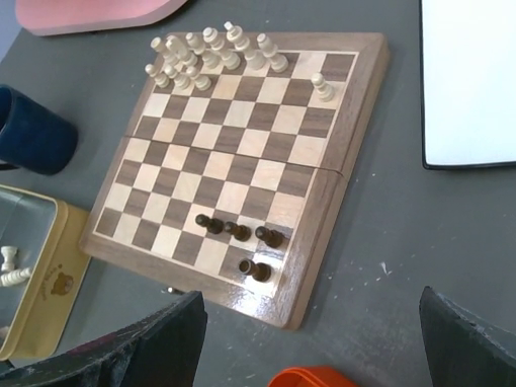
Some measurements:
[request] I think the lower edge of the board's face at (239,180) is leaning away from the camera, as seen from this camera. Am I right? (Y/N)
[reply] N
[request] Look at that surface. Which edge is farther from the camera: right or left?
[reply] the left edge
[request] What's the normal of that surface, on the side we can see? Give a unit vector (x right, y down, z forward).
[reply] [-0.50, -0.36, -0.79]
